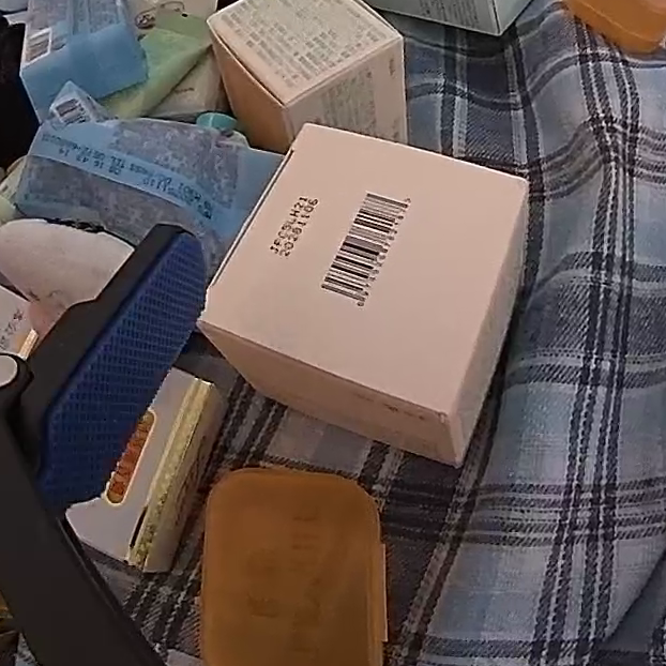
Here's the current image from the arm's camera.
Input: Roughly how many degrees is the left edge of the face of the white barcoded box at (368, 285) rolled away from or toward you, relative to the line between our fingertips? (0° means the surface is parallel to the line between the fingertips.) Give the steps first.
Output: Normal (right, down, forward): (-0.18, -0.36, -0.92)
Line between the fingertips: (0.98, 0.05, -0.20)
Result: away by 1 degree
